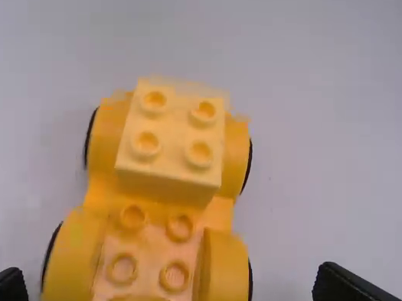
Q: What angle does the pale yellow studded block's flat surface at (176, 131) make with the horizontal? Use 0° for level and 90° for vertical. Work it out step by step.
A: Normal (right, down, forward): x=0.23, y=-0.50, z=-0.83
Up: x=0.22, y=-0.53, z=-0.82
Result: 2°.
